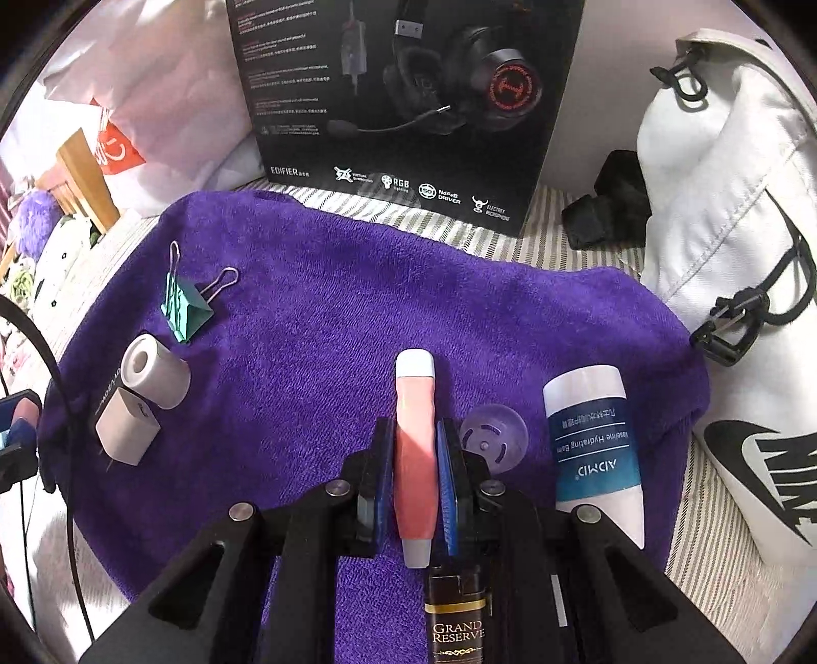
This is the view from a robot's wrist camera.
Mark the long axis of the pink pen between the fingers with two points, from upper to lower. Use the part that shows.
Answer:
(414, 349) and (419, 568)
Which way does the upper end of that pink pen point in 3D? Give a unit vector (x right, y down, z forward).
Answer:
[-0.01, -0.87, 0.49]
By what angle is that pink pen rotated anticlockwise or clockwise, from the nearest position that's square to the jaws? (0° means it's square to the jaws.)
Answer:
2° anticlockwise.
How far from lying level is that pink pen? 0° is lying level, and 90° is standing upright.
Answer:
1°.
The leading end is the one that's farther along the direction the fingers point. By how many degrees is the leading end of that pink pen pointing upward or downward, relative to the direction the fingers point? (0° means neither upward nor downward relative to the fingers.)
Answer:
49° up.
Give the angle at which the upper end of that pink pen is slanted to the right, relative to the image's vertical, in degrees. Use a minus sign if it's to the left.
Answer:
-1
